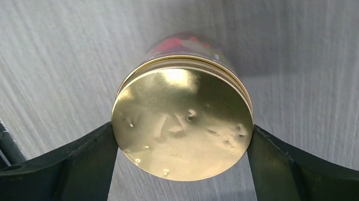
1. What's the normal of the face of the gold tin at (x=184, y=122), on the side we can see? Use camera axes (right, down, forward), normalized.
[-0.09, 0.48, -0.87]
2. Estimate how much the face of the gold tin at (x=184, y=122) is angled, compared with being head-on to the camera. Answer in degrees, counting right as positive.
-5
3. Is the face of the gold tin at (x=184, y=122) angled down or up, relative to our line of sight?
Down.
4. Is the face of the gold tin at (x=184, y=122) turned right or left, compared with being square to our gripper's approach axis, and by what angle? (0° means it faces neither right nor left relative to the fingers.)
Left by 4 deg.
